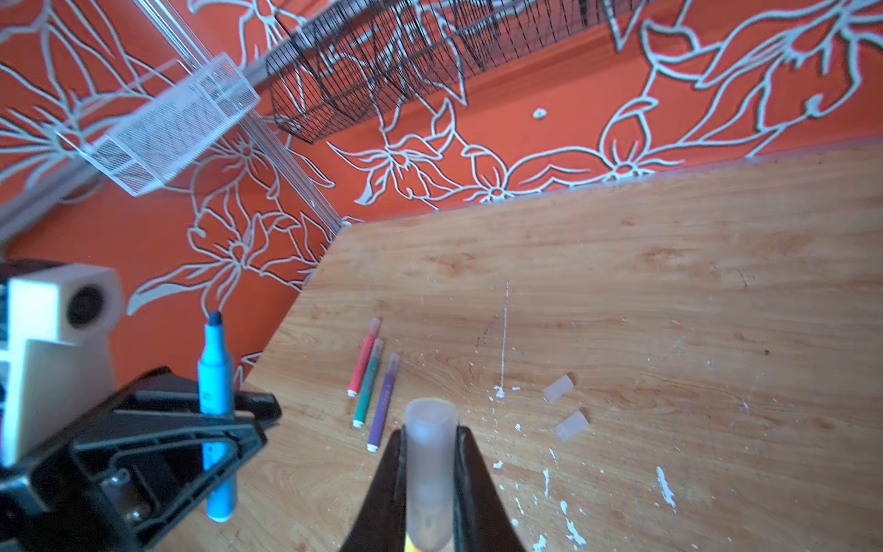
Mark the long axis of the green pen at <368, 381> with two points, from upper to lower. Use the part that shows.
<379, 339> and <357, 428>
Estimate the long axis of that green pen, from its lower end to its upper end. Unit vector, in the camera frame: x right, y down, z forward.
(0.09, -0.73, 0.68)
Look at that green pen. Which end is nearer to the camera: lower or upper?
Lower.
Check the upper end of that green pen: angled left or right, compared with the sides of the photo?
Right.
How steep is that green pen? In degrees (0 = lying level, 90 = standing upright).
2°.
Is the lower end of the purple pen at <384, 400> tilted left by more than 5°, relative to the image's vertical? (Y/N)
Y
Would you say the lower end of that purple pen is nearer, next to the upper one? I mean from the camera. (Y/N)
Y
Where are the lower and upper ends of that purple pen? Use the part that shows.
<371, 452> and <396, 354>
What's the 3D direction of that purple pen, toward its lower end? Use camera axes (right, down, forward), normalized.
(-0.14, 0.75, -0.64)
